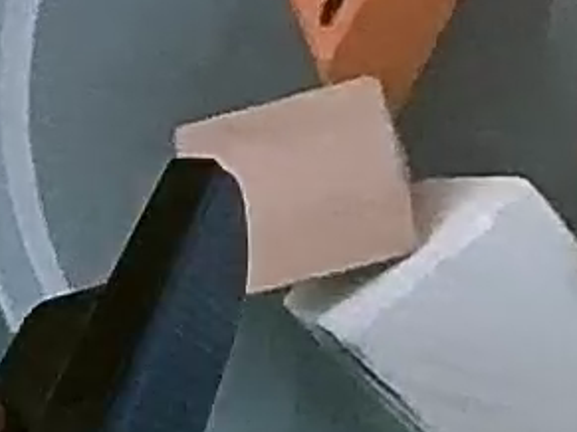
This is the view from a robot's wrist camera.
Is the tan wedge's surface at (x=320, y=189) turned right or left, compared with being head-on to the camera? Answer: left
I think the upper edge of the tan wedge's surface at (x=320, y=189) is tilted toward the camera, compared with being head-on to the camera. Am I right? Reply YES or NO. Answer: NO
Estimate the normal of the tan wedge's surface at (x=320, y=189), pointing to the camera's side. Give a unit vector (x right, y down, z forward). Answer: x=-0.22, y=-0.50, z=-0.84
